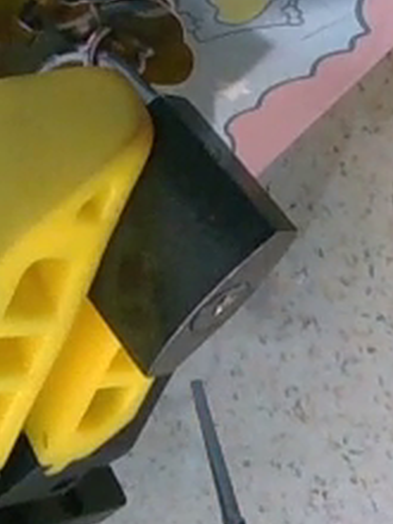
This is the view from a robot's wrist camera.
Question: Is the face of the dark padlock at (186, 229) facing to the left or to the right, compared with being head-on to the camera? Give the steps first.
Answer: Normal (right, down, forward): [-0.54, -0.05, -0.84]
Result: To the left

